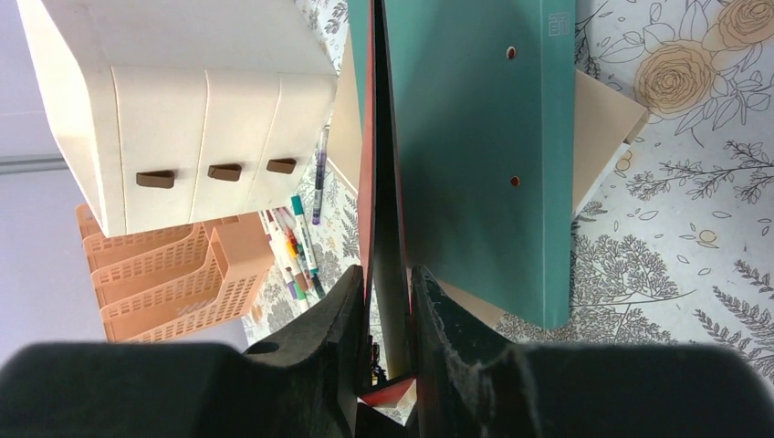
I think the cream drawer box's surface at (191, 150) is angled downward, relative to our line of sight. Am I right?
yep
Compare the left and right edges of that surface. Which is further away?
the right edge
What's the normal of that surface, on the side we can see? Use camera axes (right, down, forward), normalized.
(0.47, 0.81, -0.36)
